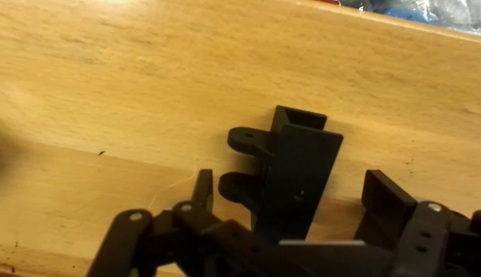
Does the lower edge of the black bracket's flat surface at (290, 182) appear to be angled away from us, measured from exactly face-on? Yes.
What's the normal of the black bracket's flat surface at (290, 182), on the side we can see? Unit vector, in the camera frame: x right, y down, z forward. [-0.04, 0.38, -0.92]
